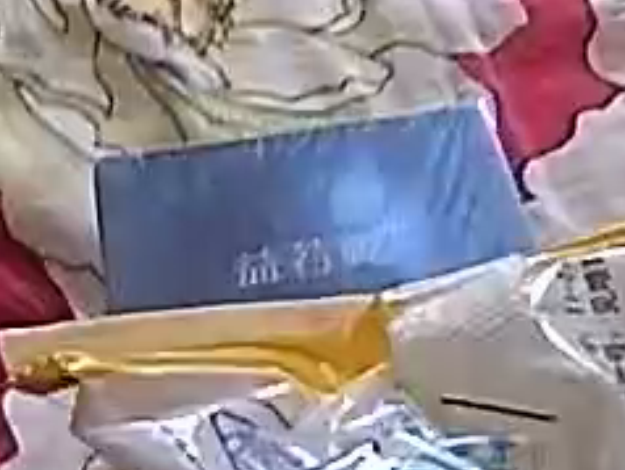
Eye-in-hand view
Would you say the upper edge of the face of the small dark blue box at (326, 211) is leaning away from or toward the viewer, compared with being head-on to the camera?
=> away from the viewer
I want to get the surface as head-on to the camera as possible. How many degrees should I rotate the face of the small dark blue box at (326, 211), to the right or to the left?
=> turn it to the right by 5°
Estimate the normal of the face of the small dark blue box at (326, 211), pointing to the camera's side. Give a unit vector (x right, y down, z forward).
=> (-0.07, -0.69, -0.72)
